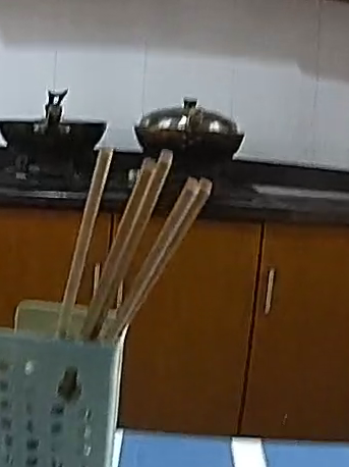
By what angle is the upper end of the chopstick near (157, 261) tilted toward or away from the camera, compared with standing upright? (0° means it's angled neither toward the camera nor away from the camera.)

toward by 19°

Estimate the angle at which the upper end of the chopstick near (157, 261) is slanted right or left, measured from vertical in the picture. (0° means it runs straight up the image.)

right by 30°

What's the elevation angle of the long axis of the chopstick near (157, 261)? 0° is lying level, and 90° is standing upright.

61°

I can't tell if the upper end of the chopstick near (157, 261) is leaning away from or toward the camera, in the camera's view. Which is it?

toward

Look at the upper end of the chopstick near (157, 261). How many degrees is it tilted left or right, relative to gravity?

right by 24°

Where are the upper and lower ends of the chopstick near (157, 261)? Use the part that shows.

(205, 178) and (109, 343)

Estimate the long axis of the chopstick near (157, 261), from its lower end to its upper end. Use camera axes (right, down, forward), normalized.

(0.46, -0.79, -0.40)

